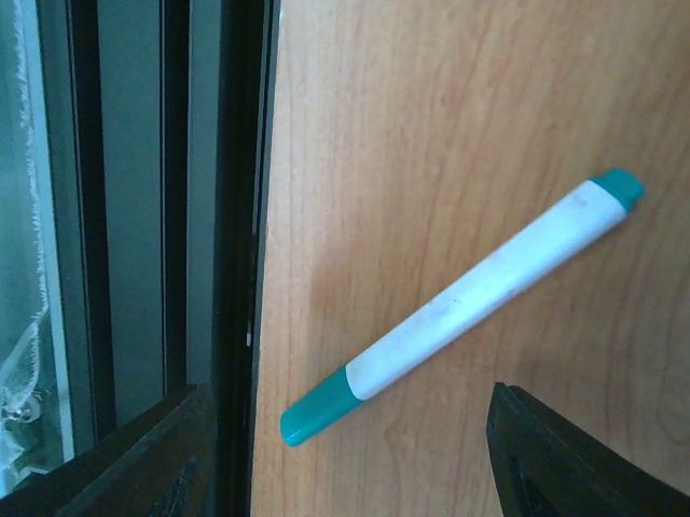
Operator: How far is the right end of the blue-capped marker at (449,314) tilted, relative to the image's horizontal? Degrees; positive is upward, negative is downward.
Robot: 36
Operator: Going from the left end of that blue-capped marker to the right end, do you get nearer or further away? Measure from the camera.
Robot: Nearer.
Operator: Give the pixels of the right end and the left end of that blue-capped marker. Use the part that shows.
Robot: (634,176) and (282,436)
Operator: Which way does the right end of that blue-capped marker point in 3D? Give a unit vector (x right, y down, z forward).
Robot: [0.73, -0.63, -0.29]
